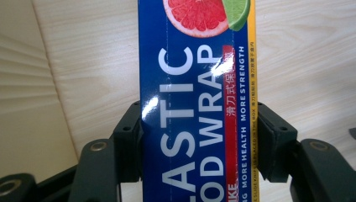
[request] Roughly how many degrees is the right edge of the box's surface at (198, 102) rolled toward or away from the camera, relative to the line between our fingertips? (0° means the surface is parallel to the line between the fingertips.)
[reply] Away by 2°
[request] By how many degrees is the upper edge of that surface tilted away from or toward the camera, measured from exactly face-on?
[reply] Away by 1°
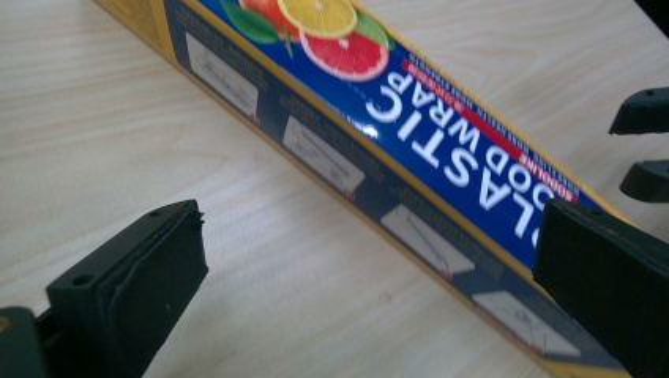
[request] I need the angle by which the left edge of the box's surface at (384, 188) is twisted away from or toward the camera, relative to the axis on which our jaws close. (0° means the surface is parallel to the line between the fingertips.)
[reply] Away by 34°
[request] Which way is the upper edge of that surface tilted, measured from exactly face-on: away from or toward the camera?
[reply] Toward
